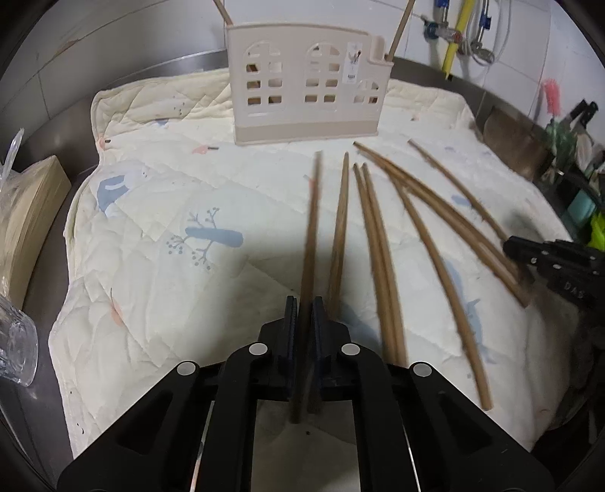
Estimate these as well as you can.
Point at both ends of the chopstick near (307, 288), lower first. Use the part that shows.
(295, 423) and (317, 152)
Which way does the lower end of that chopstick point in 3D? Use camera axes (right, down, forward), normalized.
x=-0.08, y=0.79, z=-0.61
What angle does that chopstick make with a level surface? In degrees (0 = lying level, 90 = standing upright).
0 degrees
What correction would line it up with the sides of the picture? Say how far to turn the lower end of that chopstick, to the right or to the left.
turn it 5 degrees right
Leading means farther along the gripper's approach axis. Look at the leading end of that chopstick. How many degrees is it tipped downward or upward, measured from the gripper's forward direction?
36 degrees up
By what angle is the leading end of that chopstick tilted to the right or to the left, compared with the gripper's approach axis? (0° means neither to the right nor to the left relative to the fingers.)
6 degrees right
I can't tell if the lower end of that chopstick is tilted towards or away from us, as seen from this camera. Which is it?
towards
